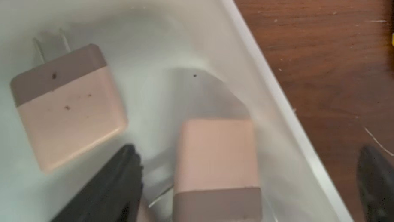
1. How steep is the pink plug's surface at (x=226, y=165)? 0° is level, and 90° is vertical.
9°.
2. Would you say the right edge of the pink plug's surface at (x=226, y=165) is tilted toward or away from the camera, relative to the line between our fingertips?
Away.
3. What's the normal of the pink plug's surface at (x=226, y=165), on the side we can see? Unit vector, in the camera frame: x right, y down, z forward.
x=0.04, y=-0.07, z=-1.00
